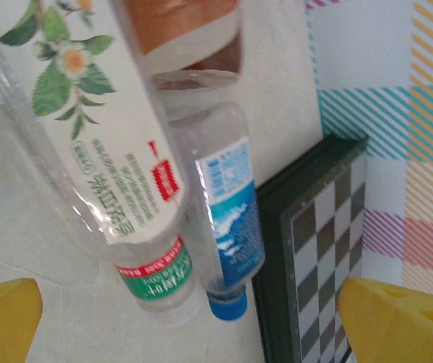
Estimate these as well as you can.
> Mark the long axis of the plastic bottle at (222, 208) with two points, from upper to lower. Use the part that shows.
(213, 104) and (230, 319)
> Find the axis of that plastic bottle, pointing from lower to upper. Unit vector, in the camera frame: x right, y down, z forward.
(-0.08, -0.93, -0.35)
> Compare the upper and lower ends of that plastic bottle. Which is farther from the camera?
the lower end
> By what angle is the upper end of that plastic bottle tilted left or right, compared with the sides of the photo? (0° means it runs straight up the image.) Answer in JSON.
{"direction": "left", "degrees": 4}
